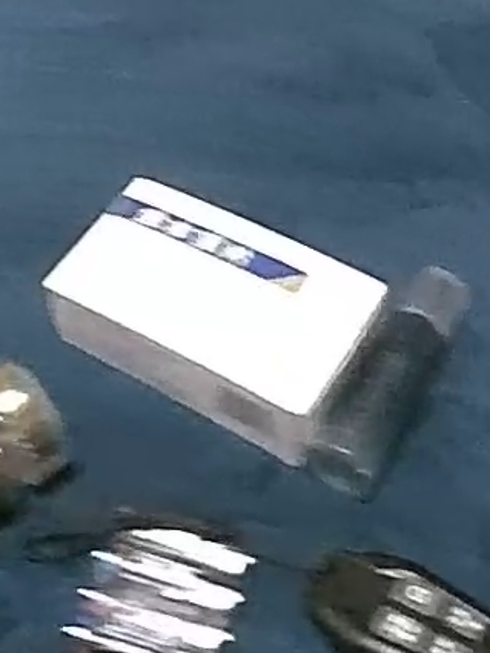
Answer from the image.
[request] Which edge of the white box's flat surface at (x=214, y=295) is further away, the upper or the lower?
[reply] upper
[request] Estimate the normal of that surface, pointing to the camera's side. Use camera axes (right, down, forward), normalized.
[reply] (-0.03, -0.60, -0.80)
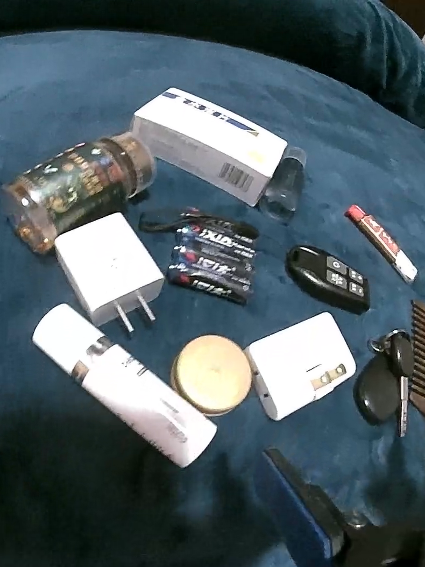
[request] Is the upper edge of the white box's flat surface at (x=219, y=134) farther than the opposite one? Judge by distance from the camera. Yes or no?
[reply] yes
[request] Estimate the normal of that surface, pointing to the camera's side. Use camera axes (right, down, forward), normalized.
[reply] (0.32, -0.46, -0.83)
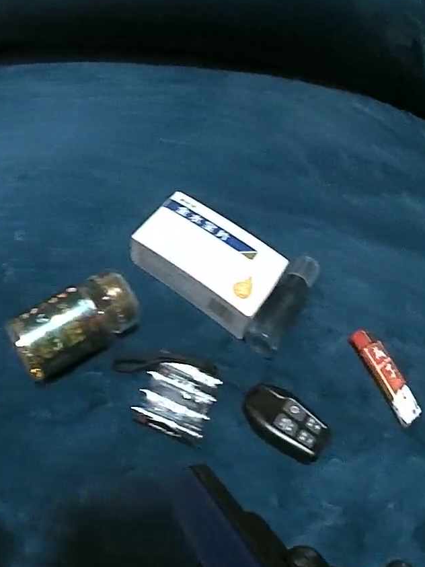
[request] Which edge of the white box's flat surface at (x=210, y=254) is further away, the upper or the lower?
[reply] upper
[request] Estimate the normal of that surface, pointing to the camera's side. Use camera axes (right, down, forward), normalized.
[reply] (0.15, -0.54, -0.83)
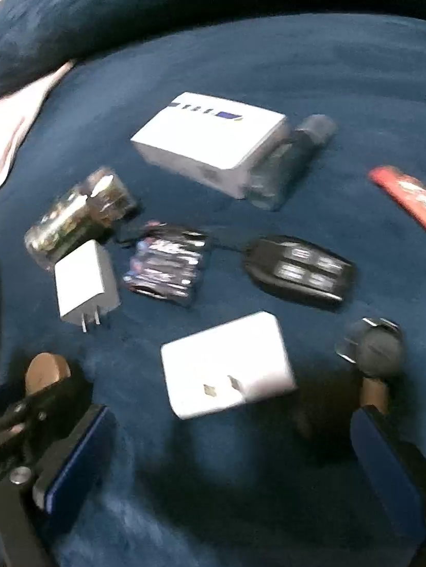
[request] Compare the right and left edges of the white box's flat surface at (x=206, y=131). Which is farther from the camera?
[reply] left
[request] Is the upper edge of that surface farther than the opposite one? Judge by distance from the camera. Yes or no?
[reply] yes
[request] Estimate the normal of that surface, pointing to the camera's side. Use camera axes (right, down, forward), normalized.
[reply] (-0.31, -0.36, -0.88)
